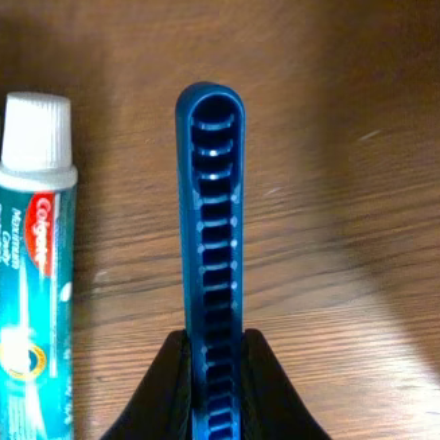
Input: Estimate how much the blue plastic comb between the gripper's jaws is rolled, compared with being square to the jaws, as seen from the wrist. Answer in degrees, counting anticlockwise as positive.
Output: 1
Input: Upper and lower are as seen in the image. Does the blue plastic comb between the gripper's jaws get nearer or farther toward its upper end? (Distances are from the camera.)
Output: nearer
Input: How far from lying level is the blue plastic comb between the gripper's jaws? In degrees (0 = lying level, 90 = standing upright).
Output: 2 degrees
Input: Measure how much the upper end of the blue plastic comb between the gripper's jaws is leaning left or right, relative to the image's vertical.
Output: left by 1 degree
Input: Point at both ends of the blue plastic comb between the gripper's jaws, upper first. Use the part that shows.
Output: (211, 82) and (215, 439)
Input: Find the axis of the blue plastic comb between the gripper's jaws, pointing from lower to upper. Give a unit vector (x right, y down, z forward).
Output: [-0.01, -0.96, -0.27]
